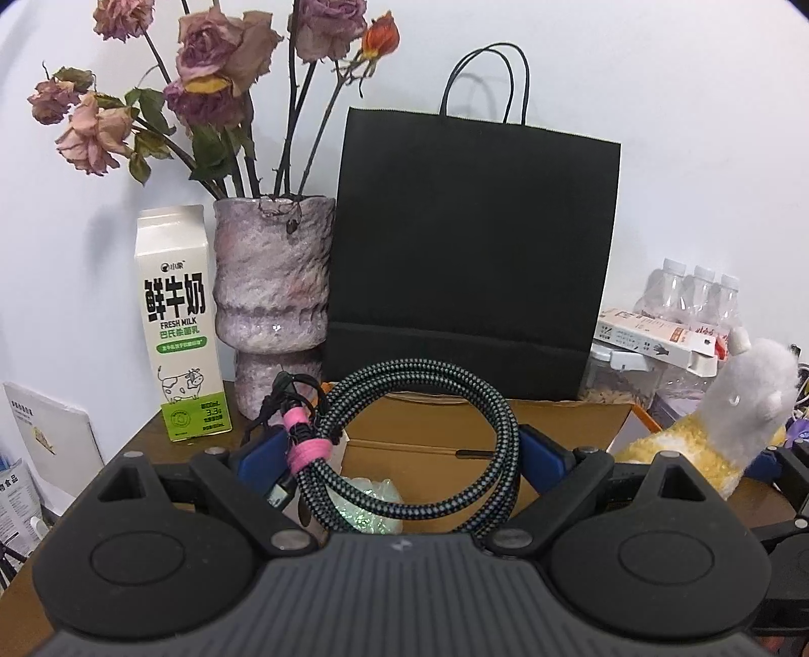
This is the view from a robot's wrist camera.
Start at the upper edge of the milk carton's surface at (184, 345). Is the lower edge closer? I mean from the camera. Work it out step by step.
Normal (right, down, forward): [0.54, 0.30, -0.78]
Result: no
